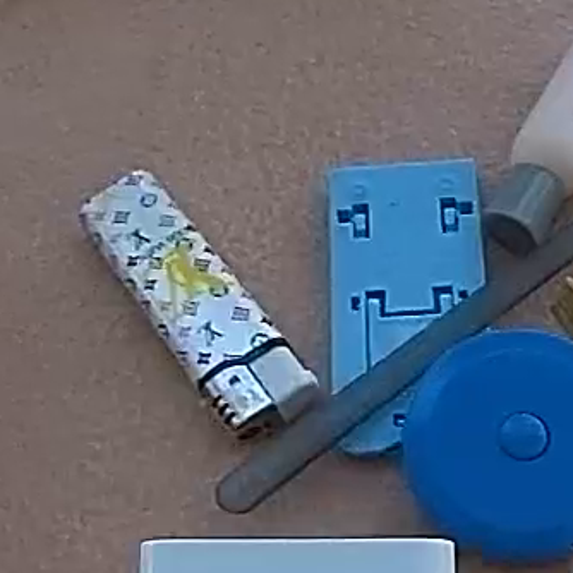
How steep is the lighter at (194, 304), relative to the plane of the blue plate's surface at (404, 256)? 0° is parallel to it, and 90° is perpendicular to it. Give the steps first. Ends: upper (107, 184); lower (281, 425)
Axis, lower to upper (right, down, forward): [-0.53, -0.66, 0.53]
Other normal: [-0.16, -0.48, -0.86]
Result: 3°.
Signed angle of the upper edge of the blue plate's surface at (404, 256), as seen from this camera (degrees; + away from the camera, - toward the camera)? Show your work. Normal (right, down, forward): [-0.16, -0.48, -0.86]
Result: 30
